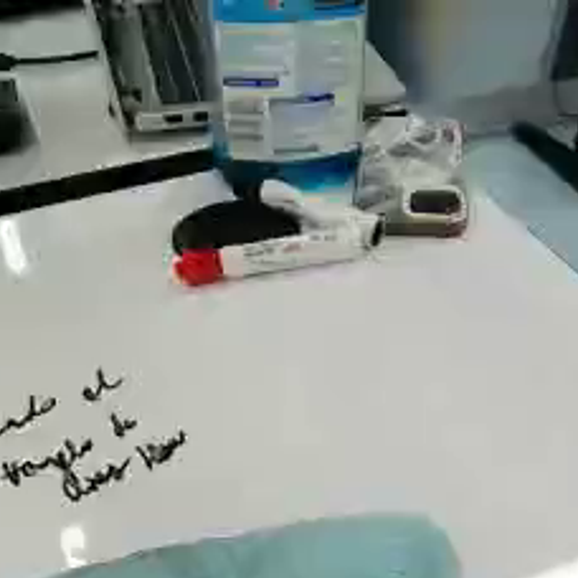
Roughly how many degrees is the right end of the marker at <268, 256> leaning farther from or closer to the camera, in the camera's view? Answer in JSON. {"direction": "farther", "degrees": 8}
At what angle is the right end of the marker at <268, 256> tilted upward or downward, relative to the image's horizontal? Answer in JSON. {"direction": "up", "degrees": 10}
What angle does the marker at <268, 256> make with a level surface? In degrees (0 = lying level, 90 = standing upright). 2°
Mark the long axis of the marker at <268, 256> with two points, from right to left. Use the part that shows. <363, 240> and <174, 272>
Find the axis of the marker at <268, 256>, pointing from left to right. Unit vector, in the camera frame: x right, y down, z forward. [0.97, -0.16, 0.16]
